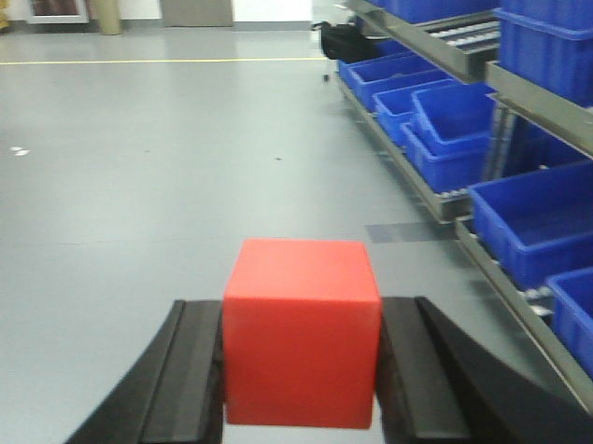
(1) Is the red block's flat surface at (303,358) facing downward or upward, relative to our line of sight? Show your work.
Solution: Normal (right, down, forward): x=0.01, y=0.33, z=-0.95
Result: Downward
